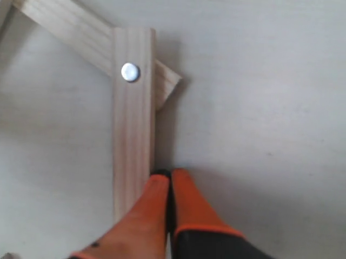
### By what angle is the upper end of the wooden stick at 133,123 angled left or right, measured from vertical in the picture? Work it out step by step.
Ends: upper 137,27; lower 127,221
Result: 3 deg right

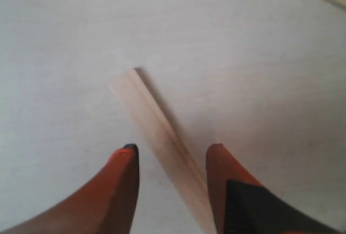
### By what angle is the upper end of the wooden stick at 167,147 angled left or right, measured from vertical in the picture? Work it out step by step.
Ends: upper 123,74; lower 216,231
Result: 31 deg left

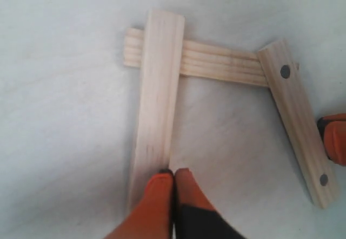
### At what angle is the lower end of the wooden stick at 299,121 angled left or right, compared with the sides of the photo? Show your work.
Ends: lower 329,207; upper 271,43
Result: 20 deg right

